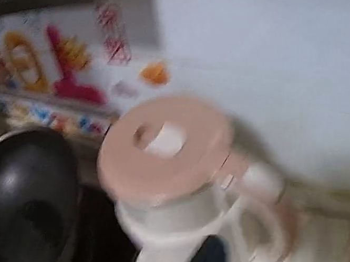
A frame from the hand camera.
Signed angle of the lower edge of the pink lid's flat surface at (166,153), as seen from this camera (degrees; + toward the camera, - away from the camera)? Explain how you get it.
Normal (right, down, forward): x=-0.23, y=-0.67, z=-0.71
Result: 40

